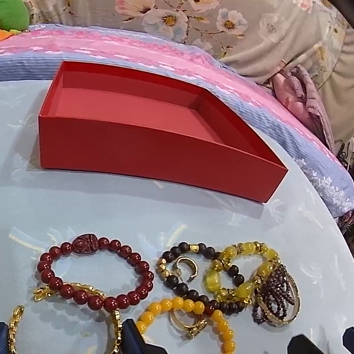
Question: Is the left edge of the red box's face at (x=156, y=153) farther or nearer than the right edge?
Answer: nearer

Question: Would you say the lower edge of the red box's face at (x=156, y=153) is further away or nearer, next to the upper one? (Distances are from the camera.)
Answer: further away

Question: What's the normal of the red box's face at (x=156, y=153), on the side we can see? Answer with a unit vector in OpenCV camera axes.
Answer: [0.23, 0.63, -0.74]

